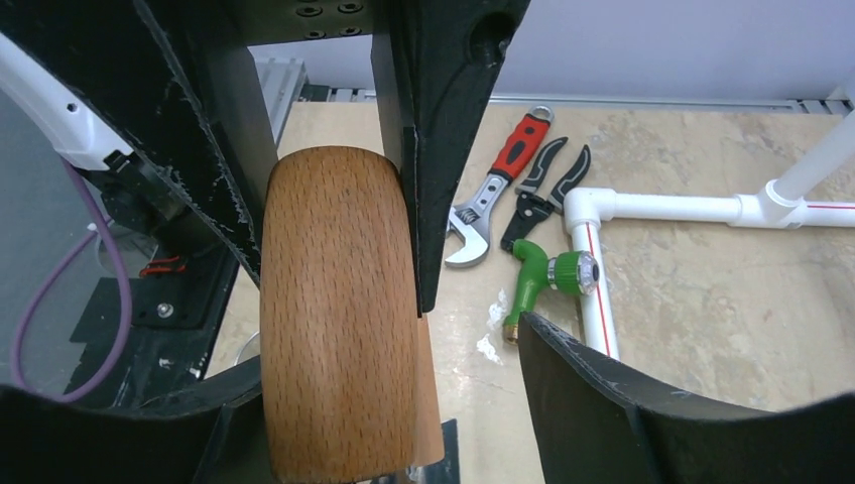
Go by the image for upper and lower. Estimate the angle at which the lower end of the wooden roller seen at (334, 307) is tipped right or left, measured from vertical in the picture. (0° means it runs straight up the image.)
0 degrees

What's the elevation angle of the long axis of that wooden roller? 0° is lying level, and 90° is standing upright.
18 degrees

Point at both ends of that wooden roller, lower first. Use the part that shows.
(334, 483) and (336, 147)

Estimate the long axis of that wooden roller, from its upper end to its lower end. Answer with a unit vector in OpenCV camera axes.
x=0.04, y=0.97, z=-0.24

